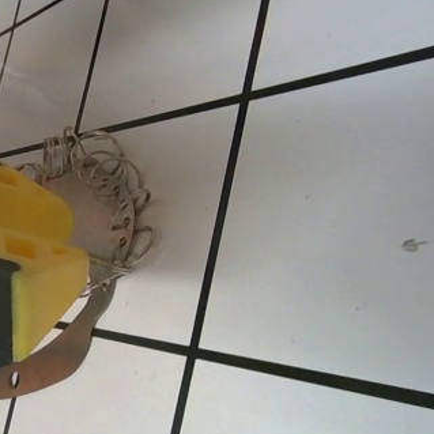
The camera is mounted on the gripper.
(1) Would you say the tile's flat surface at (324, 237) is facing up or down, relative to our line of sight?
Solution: Up.
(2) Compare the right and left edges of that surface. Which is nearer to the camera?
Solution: The right edge.
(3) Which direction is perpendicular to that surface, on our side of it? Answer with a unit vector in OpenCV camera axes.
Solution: x=-0.55, y=-0.32, z=-0.77
